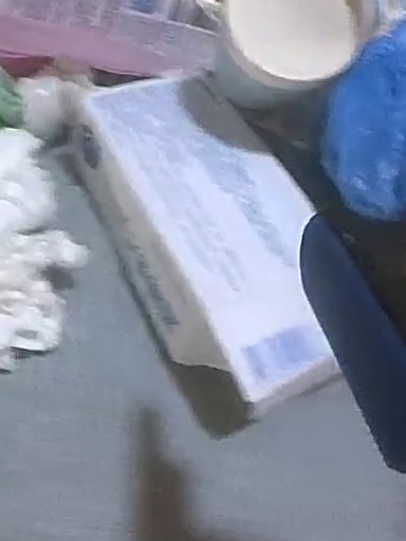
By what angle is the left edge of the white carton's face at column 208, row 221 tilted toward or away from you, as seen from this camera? 14 degrees toward me
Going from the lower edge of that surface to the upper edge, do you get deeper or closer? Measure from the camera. Deeper
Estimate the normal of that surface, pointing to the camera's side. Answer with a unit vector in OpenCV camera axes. x=0.19, y=-0.55, z=-0.82
